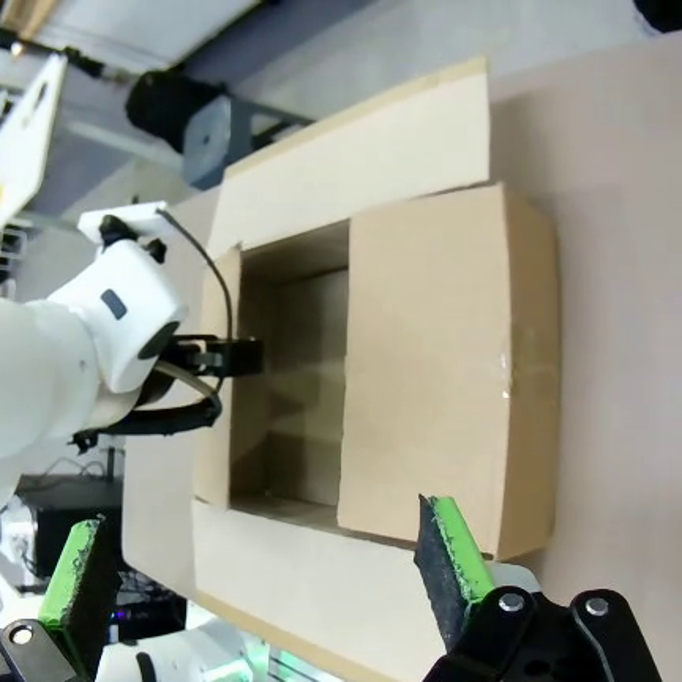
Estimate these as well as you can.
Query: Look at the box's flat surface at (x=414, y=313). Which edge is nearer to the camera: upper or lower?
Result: the lower edge
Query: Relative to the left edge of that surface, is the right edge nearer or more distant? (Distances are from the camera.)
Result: nearer
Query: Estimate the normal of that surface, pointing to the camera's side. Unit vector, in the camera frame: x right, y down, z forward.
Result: [-0.69, -0.14, -0.71]
